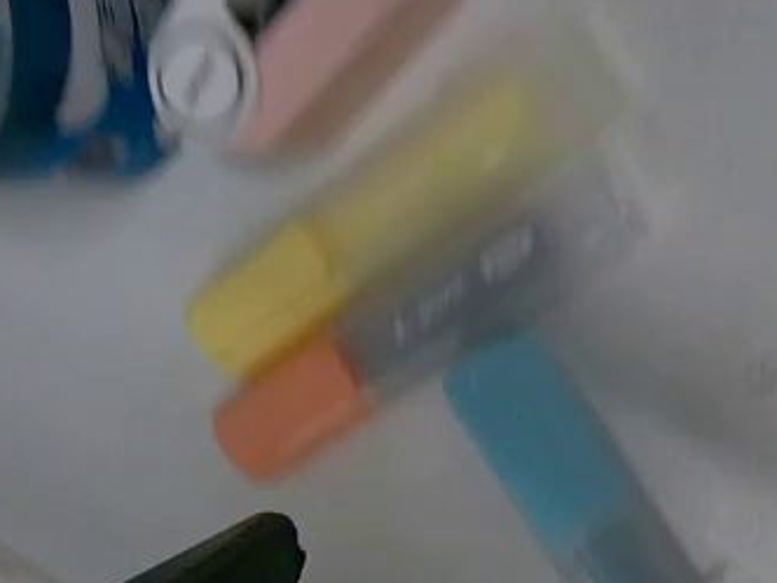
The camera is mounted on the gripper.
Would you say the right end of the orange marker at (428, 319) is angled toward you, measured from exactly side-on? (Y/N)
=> Y
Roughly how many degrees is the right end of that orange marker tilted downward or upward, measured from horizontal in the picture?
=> upward by 33°
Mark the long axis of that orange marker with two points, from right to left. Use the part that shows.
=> (624, 191) and (226, 454)
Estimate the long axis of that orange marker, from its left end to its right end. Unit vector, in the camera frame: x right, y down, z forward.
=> [0.76, -0.53, -0.38]
